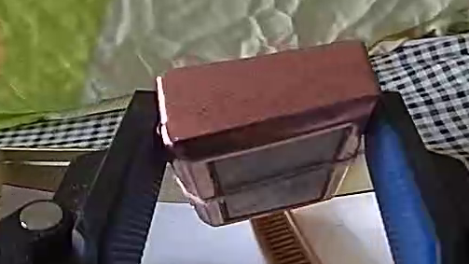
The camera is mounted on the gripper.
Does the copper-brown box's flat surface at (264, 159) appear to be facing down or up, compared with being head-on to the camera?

Down

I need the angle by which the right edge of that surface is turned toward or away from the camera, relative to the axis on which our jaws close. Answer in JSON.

{"direction": "away", "degrees": 13}

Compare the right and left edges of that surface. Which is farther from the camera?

Right

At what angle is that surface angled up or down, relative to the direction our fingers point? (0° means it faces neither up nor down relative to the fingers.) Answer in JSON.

{"direction": "down", "degrees": 23}

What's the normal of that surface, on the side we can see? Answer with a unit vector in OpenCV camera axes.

x=0.20, y=0.80, z=-0.56

